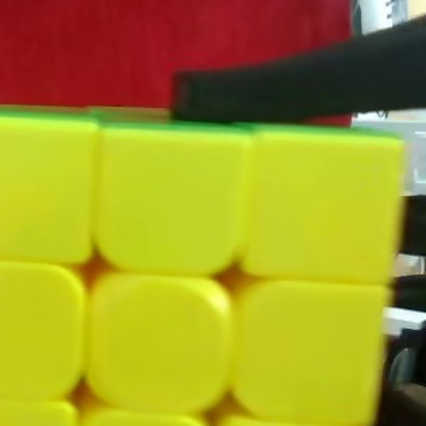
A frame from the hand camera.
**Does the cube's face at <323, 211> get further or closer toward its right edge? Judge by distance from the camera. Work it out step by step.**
Normal (right, down, forward): (0.11, 0.14, -0.98)
Result: Further.

